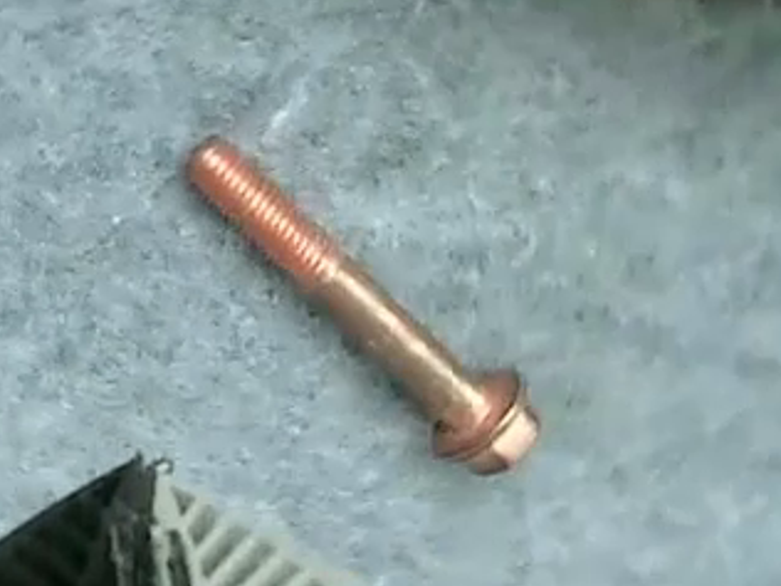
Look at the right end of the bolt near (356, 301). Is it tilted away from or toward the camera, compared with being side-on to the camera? away from the camera
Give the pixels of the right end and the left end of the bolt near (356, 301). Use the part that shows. (519, 459) and (198, 147)
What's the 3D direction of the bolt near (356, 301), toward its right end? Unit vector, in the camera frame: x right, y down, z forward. [0.68, 0.67, 0.30]
